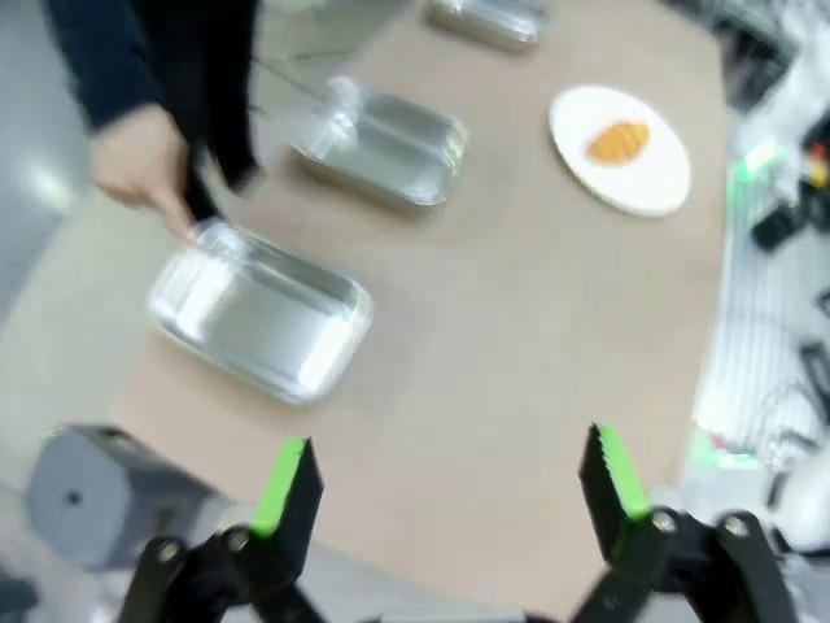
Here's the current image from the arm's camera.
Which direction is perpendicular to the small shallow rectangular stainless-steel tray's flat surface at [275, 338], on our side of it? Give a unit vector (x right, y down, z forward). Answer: x=0.12, y=-0.35, z=-0.93
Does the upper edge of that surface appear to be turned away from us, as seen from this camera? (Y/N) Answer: Y
